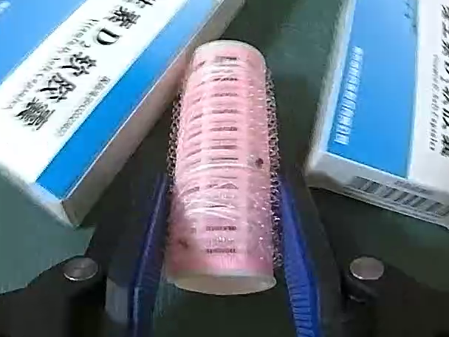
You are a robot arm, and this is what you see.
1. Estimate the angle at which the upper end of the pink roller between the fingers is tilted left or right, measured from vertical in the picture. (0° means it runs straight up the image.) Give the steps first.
Ends: upper x=228, y=40; lower x=220, y=295
Result: right by 2°
